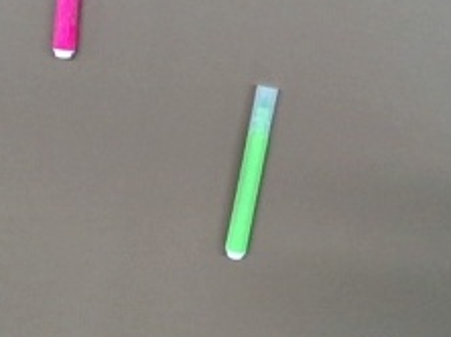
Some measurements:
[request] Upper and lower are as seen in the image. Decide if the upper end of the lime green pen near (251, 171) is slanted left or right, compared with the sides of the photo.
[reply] Right.
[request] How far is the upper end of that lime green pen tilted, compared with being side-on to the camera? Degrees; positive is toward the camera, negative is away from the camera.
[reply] 13
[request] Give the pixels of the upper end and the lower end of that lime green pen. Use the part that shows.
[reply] (268, 85) and (234, 259)
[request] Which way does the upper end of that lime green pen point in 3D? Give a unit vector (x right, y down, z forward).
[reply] x=0.18, y=-0.96, z=-0.23
